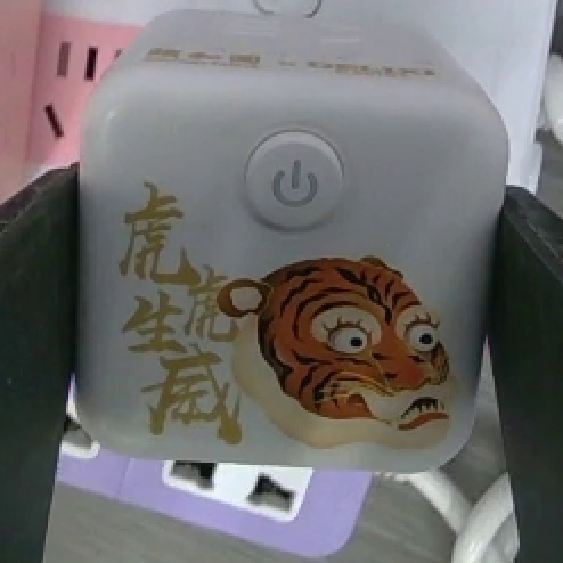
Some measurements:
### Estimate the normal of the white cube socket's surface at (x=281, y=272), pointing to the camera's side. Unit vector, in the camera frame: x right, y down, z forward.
x=-0.03, y=0.33, z=-0.94

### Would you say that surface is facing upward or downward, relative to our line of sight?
Downward

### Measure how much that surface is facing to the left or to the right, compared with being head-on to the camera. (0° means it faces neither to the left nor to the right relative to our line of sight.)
2° to the left

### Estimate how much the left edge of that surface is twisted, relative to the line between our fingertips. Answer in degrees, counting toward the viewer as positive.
-1

